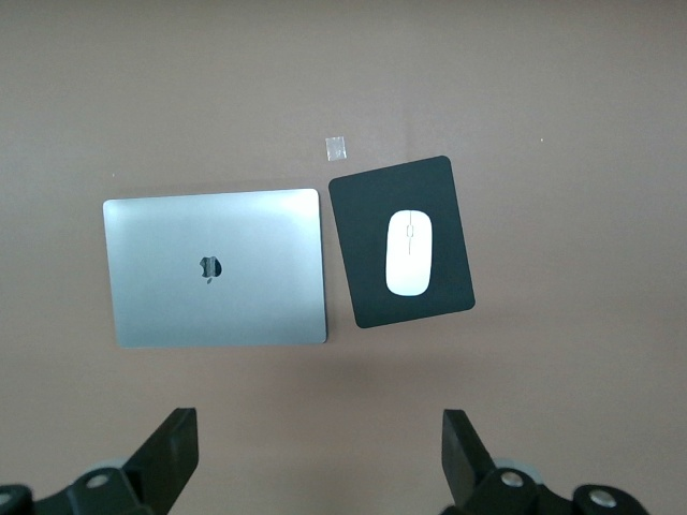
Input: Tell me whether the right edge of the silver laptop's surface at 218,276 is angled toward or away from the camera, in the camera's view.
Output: toward
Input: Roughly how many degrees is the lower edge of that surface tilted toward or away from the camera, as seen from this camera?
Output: 9 deg away
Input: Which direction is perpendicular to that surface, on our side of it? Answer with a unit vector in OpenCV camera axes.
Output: [-0.08, 0.11, -0.99]
